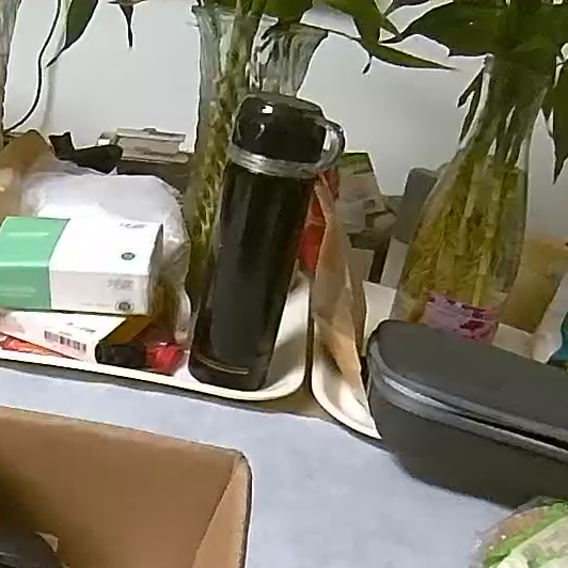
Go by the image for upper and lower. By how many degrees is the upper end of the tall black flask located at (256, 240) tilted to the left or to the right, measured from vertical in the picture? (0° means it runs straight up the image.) 13° to the right
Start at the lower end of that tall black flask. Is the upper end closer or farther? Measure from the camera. closer
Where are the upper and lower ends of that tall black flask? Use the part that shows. (289, 97) and (223, 387)
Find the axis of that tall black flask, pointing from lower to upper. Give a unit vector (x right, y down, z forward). x=0.23, y=-0.88, z=-0.40
